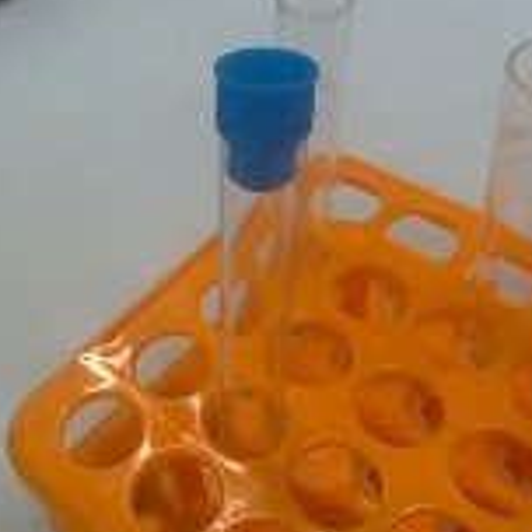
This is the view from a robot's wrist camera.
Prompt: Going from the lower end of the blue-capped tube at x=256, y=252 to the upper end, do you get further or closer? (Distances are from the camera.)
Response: Closer

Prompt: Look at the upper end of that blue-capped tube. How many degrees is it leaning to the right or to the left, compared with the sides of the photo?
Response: 3 deg to the right

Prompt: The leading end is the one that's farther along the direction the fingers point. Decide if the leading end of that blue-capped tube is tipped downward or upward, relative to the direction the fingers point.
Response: Downward

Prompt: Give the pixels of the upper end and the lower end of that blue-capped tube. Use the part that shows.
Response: x=266, y=50 and x=246, y=457

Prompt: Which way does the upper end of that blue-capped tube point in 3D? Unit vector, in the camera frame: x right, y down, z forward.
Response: [0.05, -0.75, -0.66]

